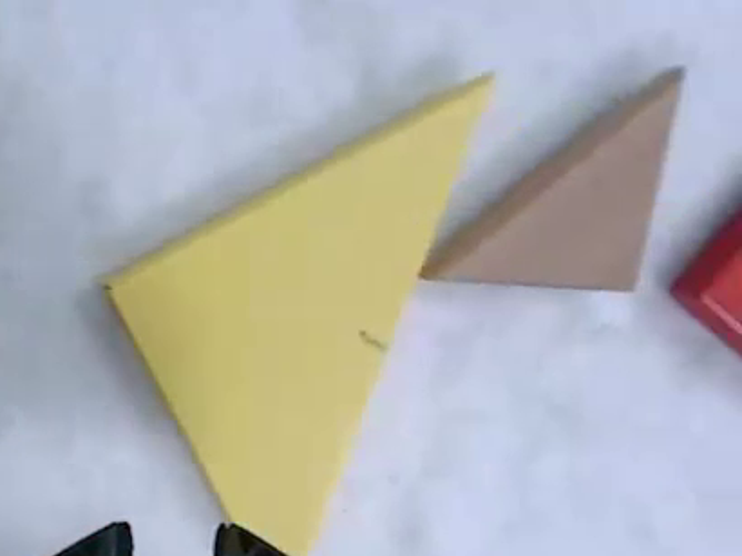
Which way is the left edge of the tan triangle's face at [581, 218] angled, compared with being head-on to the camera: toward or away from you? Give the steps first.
Normal (right, down, forward): (0.23, 0.10, -0.97)
Result: Toward me.
